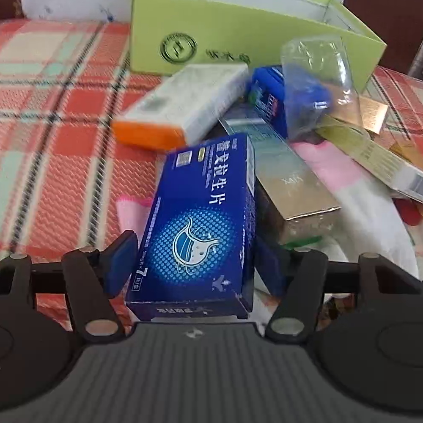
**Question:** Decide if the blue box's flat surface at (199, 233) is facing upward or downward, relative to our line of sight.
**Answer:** Up

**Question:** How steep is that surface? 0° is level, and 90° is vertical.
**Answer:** 28°

